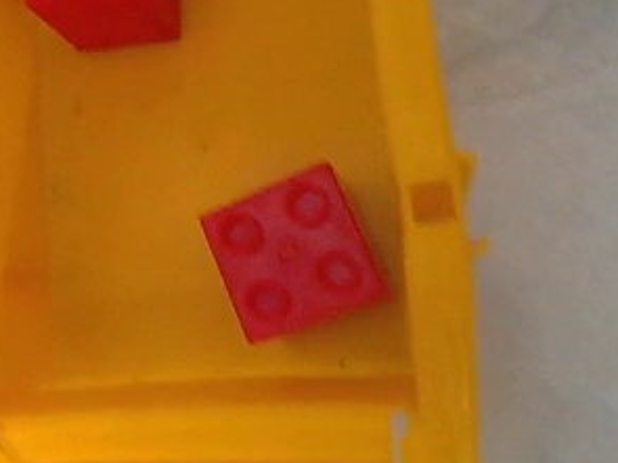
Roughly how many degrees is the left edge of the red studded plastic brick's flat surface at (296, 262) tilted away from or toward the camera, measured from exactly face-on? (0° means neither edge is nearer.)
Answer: away by 9 deg
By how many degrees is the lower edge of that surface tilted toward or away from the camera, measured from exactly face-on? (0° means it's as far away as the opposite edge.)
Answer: toward by 5 deg
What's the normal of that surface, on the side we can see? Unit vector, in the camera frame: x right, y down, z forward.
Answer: (-0.14, -0.13, -0.98)
